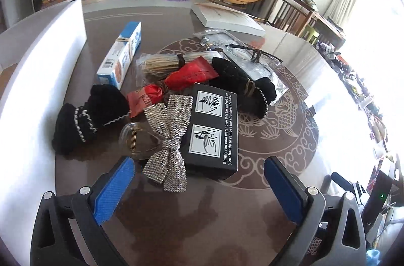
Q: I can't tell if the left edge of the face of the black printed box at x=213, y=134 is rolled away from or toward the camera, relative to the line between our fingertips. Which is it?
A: Toward.
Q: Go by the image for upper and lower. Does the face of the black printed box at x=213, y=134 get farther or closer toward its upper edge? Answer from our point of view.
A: Farther.
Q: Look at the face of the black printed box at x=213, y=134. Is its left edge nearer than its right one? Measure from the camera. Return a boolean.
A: True
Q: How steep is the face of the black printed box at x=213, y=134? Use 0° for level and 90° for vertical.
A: 1°.
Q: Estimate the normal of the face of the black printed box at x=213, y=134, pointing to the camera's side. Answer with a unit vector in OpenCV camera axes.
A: x=0.25, y=-0.40, z=-0.88
